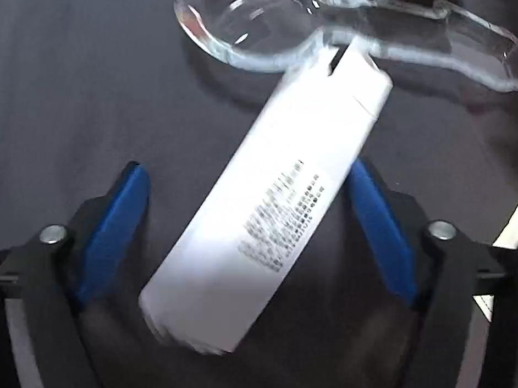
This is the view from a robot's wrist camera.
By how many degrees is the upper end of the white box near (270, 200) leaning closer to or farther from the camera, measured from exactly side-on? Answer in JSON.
{"direction": "farther", "degrees": 6}
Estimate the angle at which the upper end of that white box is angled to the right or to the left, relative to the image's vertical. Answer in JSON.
{"direction": "right", "degrees": 33}
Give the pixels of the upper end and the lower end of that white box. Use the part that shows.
(361, 45) and (168, 344)
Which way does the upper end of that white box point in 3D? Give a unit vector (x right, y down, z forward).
x=0.54, y=-0.84, z=0.07
